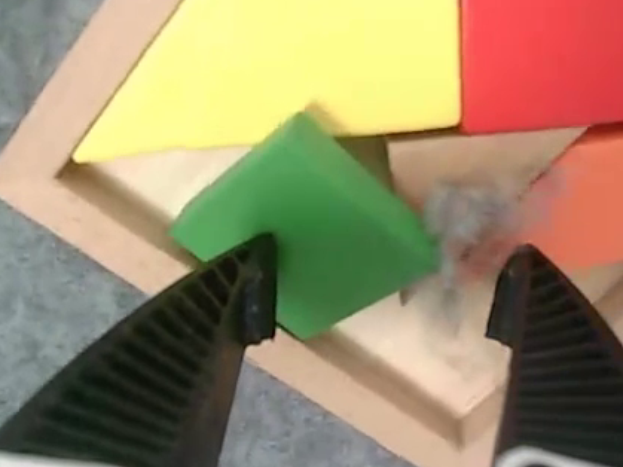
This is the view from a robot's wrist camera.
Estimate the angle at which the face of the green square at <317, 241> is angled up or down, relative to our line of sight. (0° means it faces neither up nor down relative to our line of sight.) down by 40 degrees
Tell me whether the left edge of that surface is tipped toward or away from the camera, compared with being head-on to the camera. away
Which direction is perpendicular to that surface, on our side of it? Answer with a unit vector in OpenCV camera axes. x=-0.18, y=0.62, z=-0.76
